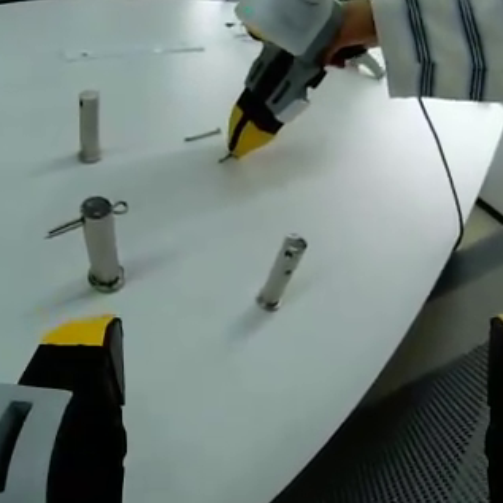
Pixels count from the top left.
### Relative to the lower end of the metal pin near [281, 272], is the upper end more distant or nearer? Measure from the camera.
Nearer.

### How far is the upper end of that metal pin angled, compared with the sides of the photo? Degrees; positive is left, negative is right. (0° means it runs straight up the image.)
-25

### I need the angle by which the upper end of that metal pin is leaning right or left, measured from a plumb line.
1° left.

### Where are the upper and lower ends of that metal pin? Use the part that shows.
[298, 235] and [264, 309]

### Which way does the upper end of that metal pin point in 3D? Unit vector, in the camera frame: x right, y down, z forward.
(0.22, -0.65, -0.73)

